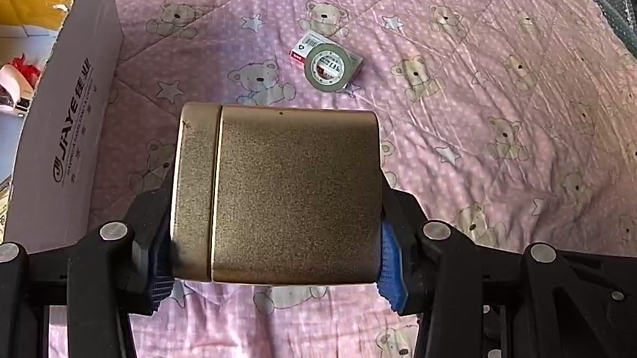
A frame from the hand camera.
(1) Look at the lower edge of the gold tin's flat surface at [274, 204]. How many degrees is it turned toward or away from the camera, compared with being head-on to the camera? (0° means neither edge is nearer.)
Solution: 3° toward the camera
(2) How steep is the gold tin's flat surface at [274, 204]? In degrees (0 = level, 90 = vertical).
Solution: 16°
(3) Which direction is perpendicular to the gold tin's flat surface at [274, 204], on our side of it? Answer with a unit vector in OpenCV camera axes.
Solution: (0.17, -0.11, -0.98)
